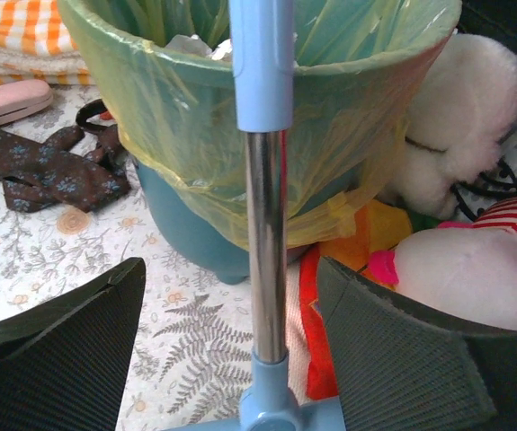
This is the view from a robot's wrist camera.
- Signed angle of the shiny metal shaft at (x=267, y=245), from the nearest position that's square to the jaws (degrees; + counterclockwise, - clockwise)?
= 3
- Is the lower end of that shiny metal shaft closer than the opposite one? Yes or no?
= no
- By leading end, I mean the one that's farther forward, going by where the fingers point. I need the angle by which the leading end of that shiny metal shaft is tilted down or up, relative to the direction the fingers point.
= up by 67 deg
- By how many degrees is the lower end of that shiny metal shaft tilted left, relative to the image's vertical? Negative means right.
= -1
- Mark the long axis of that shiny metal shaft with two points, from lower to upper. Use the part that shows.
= (x=269, y=363) and (x=264, y=132)
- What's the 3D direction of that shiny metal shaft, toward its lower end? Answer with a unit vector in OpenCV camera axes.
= x=0.03, y=0.89, z=0.45
